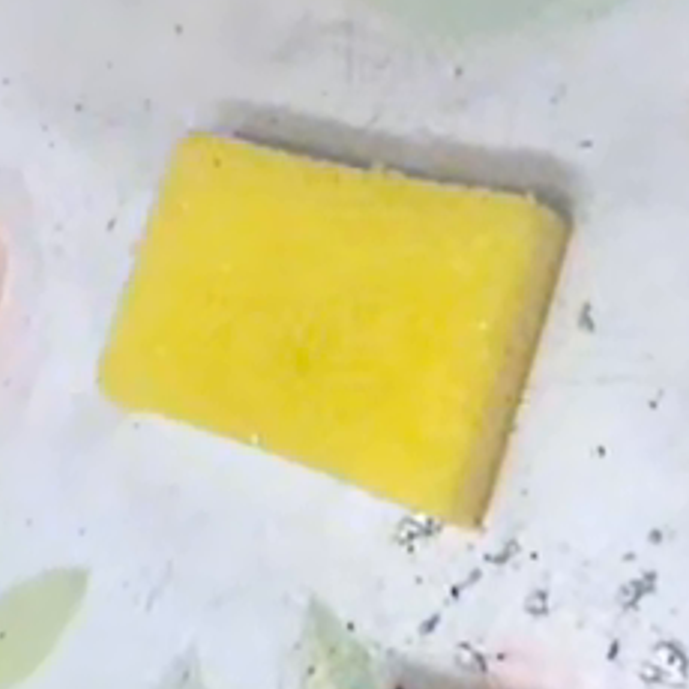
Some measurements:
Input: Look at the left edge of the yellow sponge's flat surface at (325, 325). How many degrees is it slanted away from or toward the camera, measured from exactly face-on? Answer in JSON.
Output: {"direction": "away", "degrees": 36}
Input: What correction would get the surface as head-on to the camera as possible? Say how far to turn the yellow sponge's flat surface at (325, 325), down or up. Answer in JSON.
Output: {"turn": "down", "degrees": 15}
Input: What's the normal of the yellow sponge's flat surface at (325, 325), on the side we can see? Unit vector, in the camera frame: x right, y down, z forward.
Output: (-0.57, -0.20, -0.80)
